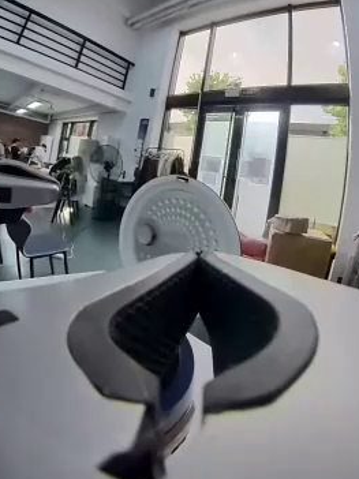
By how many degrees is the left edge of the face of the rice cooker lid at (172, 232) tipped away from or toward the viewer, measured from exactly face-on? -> 34 deg away from the viewer
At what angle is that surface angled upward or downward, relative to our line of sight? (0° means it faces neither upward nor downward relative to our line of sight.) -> 9 deg downward
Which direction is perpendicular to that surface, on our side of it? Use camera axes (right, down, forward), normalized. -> [-0.52, 0.16, -0.84]
